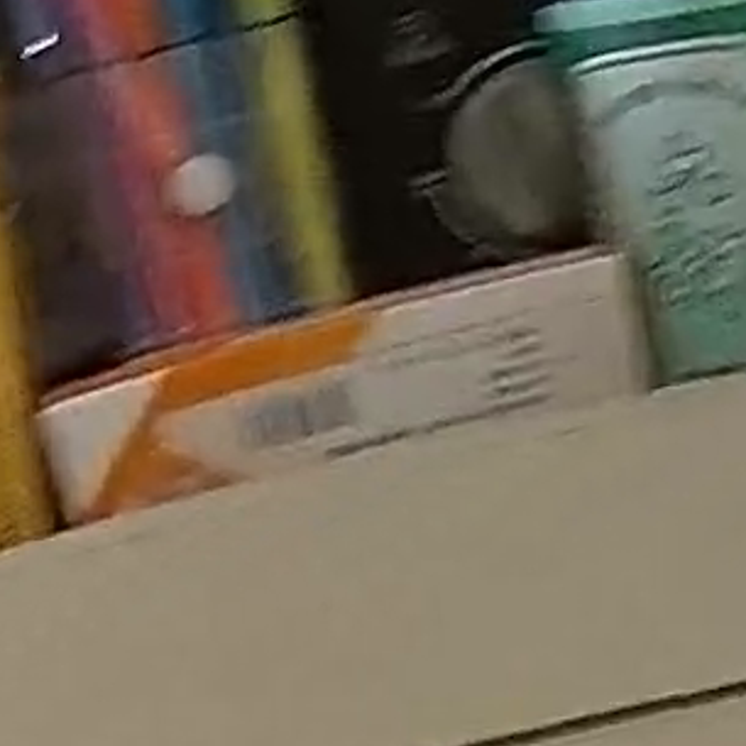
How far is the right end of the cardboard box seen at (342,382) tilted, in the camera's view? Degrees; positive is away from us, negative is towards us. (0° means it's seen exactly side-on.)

6

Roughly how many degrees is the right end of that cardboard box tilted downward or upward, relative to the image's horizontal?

Up by 15 degrees

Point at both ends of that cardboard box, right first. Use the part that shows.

(639,313) and (49,467)

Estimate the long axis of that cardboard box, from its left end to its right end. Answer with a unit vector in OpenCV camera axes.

(0.96, -0.24, 0.12)

